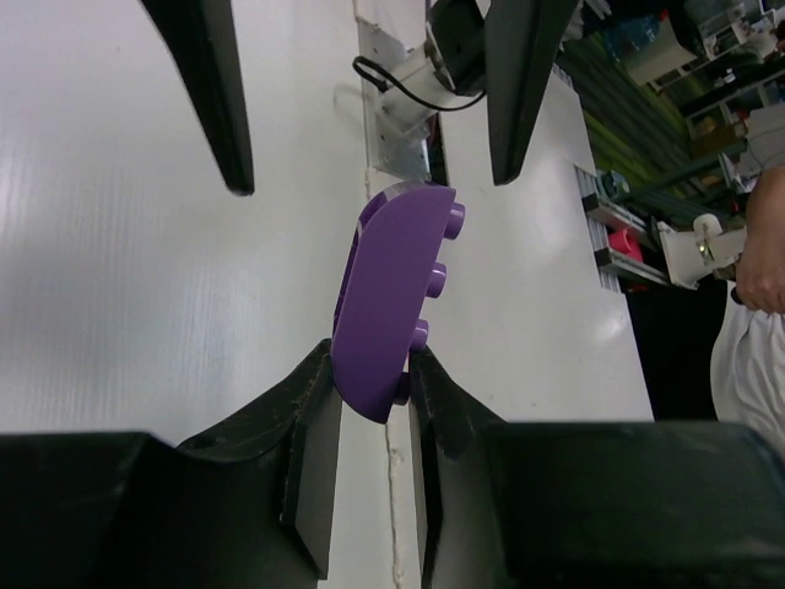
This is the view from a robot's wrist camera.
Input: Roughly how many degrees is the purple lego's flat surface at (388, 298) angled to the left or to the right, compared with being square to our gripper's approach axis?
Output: 6° right
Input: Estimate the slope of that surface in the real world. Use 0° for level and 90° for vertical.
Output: 49°
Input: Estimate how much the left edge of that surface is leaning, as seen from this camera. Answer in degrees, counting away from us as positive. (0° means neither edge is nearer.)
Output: -4
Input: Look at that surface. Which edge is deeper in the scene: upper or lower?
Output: lower
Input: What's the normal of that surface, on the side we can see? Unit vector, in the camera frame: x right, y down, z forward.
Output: (0.08, 0.26, -0.96)
